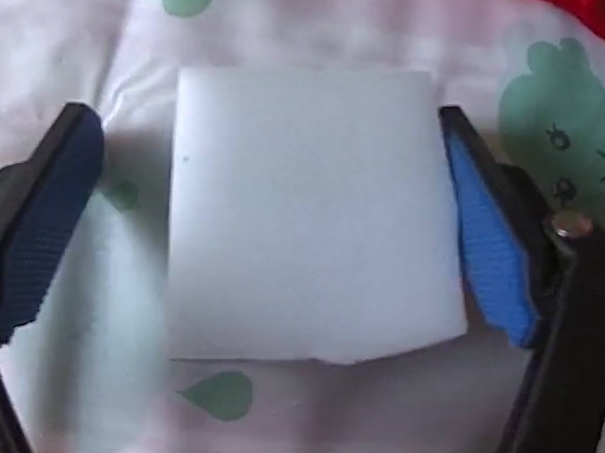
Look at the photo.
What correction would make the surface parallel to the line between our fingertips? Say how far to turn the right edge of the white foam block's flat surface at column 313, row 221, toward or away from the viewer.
Turn it toward the viewer by 3°

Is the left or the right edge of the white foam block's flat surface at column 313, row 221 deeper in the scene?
The right edge

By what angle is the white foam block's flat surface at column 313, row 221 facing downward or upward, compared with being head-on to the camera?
Upward by 11°

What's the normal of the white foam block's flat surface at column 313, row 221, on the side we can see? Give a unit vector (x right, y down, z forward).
(0.14, -0.17, -0.97)

